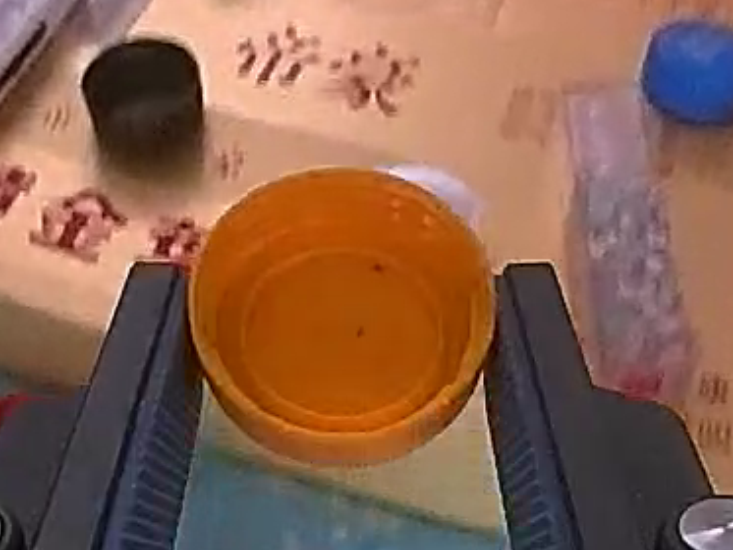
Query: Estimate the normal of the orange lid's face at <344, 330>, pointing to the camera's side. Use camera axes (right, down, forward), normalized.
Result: (-0.08, -0.24, -0.97)
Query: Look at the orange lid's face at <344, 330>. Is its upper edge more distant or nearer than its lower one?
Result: More distant
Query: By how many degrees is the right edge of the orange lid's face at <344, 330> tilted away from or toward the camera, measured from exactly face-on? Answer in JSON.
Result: {"direction": "toward", "degrees": 6}
